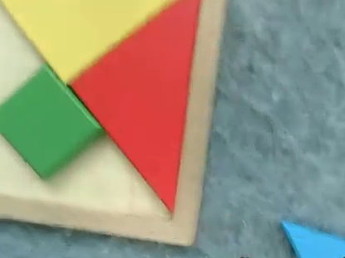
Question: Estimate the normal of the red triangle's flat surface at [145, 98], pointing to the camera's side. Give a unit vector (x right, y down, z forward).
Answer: (-0.25, -0.07, -0.97)

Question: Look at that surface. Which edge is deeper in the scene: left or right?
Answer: Left.

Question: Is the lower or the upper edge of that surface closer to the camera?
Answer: Lower.

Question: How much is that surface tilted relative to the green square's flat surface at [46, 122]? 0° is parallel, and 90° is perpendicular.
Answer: 1 degree.

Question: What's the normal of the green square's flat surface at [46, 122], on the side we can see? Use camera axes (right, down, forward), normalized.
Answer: (-0.24, -0.05, -0.97)

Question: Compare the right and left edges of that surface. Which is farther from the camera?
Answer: Left.

